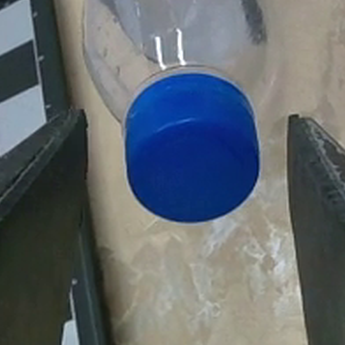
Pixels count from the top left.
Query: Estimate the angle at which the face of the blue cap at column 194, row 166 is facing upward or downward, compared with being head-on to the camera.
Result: Down by 39°.
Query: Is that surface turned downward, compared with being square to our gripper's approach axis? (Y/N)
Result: N
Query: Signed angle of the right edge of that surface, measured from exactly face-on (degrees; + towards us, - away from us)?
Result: 1
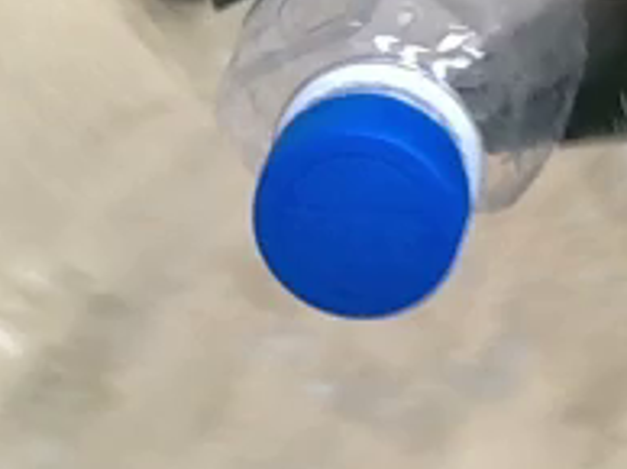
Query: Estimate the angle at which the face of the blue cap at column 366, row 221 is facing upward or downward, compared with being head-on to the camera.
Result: Down by 20°.
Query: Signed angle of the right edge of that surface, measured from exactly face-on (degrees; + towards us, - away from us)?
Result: 7
